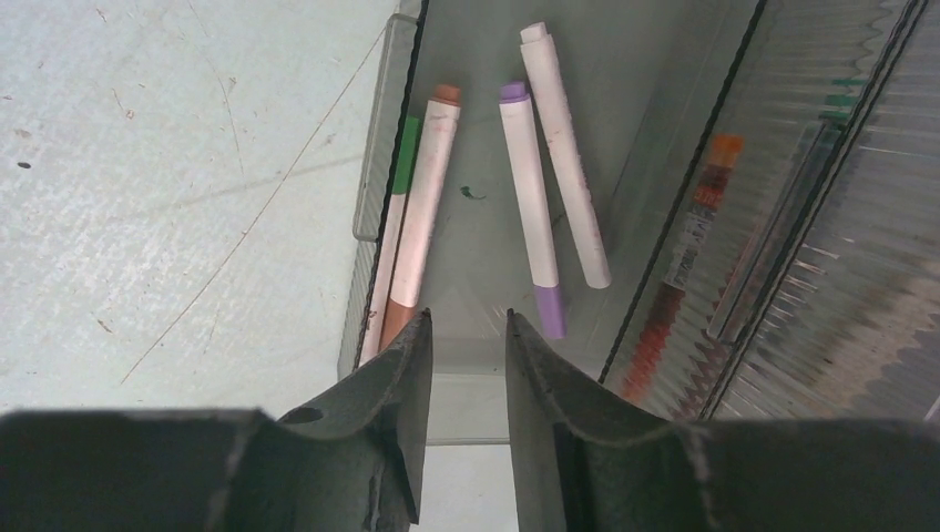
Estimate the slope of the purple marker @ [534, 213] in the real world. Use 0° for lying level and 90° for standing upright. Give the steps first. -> Ends: upper [510, 83]; lower [556, 338]
Axis, lower to upper (right, down, forward): [-0.22, -0.89, -0.41]
Up: [0.28, 0.37, -0.89]
Result: 1 degree
